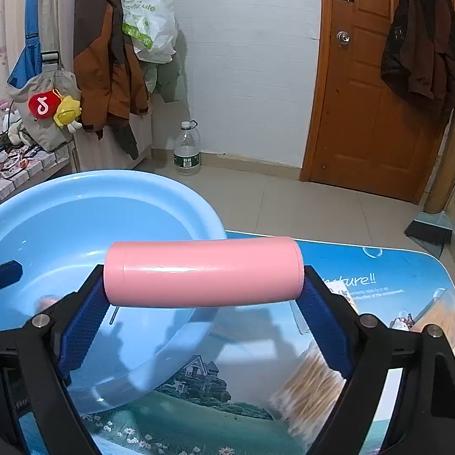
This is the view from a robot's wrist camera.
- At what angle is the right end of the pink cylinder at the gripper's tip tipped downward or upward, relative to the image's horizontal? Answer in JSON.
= {"direction": "up", "degrees": 2}
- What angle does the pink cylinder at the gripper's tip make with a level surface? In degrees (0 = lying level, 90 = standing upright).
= 2 degrees
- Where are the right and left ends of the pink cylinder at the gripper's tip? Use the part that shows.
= (303,268) and (103,274)
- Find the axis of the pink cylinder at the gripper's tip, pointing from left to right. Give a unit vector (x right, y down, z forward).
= [0.99, -0.04, 0.10]
